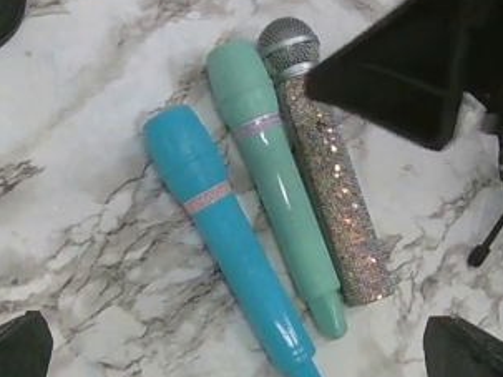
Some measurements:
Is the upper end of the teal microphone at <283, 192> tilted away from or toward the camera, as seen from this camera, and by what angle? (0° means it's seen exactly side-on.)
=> away from the camera by 1 degree
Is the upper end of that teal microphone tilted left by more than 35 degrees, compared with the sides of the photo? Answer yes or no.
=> no
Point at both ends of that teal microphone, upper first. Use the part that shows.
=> <223, 43> and <340, 337>
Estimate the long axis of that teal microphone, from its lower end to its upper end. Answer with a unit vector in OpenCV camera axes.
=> x=-0.37, y=-0.93, z=0.03
